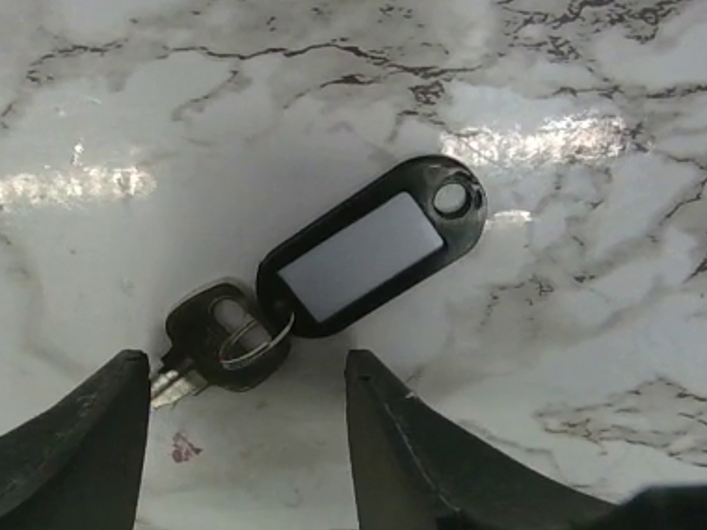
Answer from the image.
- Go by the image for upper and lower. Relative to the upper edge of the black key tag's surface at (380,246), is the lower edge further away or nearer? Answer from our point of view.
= Further away
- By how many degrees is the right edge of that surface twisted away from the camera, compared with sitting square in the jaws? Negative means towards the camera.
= -3
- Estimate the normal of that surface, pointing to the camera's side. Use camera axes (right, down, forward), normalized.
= [0.05, 0.42, -0.91]
